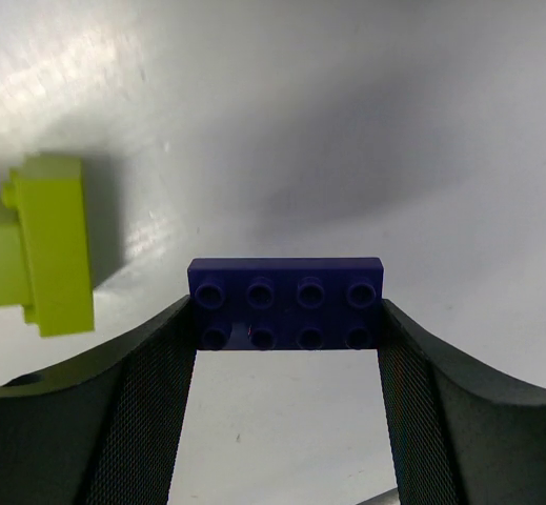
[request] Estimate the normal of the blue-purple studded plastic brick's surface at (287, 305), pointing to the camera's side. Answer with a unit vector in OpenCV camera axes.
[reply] (-0.08, 0.26, -0.96)
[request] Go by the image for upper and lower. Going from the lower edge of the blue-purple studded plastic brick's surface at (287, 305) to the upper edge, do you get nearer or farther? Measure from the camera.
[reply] nearer
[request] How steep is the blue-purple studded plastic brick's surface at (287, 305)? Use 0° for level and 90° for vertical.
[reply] 15°
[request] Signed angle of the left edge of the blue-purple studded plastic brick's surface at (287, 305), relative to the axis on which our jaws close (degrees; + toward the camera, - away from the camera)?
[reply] 0
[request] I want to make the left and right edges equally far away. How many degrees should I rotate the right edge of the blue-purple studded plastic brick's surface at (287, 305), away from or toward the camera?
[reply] turn it 3° away from the camera
